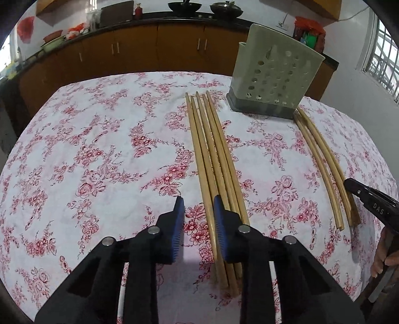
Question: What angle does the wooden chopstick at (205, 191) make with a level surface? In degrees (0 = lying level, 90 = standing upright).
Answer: 0 degrees

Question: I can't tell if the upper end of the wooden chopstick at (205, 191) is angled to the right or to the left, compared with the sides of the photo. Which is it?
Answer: left

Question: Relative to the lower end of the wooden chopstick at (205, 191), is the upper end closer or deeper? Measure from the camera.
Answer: deeper

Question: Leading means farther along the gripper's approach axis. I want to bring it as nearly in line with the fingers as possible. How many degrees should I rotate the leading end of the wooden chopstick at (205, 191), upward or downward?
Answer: turn it down by 39 degrees

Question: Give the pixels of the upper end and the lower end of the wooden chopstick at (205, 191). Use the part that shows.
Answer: (186, 92) and (223, 289)

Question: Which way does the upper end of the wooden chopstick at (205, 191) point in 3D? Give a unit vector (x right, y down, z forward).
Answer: [-0.15, -0.80, 0.58]

